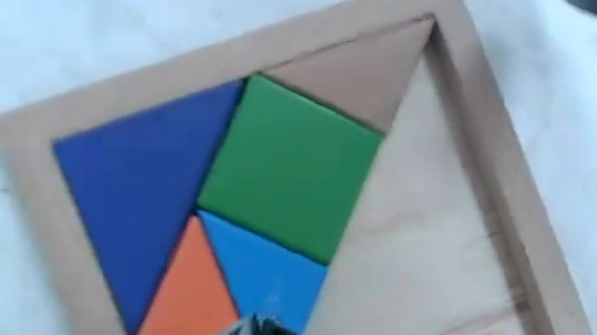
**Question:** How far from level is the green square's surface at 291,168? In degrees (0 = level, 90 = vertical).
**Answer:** 2°

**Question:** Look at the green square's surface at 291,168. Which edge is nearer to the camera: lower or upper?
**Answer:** Lower

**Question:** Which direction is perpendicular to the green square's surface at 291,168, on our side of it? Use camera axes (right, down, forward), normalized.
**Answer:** (0.12, -0.17, -0.98)

